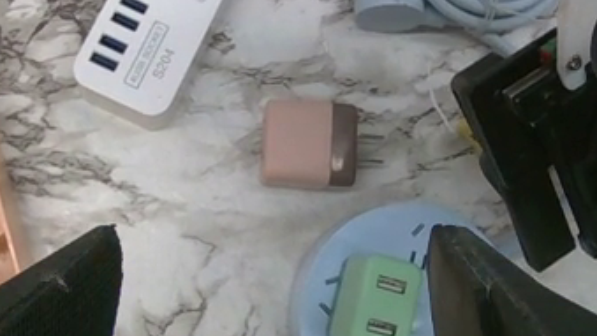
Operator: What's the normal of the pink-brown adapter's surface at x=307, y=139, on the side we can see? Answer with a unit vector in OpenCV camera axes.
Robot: (0.09, -0.16, -0.98)
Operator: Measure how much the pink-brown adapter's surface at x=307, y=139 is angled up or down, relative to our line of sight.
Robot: Up by 12°.
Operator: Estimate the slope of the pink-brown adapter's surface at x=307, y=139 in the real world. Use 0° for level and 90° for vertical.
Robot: 4°.
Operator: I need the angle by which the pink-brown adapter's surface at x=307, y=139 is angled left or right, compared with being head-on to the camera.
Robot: Right by 6°.
